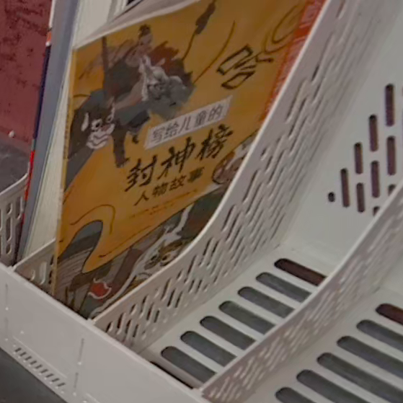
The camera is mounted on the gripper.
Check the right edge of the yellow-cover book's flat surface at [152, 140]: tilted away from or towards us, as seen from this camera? away from us
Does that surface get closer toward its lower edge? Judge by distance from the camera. no
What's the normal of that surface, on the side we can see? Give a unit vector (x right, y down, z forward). [0.64, 0.52, -0.56]
